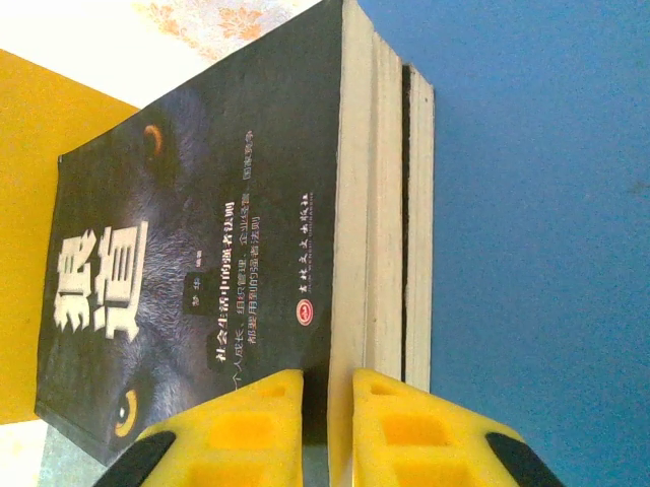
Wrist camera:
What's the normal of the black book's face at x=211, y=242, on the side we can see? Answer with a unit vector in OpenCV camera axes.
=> (-0.64, -0.10, -0.76)
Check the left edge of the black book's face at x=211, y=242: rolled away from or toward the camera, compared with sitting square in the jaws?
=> Away from the camera.
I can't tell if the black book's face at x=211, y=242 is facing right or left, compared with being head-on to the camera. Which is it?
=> Left.
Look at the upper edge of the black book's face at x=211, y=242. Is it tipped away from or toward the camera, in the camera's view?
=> Away from the camera.
